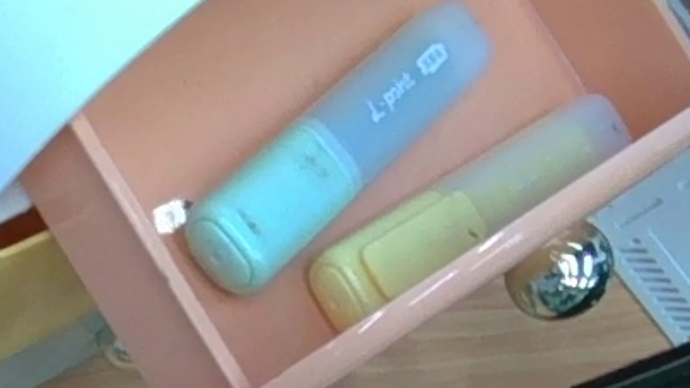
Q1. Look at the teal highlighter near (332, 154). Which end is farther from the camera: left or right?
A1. Right.

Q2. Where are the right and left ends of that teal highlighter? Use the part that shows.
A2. (478, 24) and (204, 269)

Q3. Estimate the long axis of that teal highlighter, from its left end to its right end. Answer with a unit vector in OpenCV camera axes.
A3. (0.46, -0.42, 0.78)

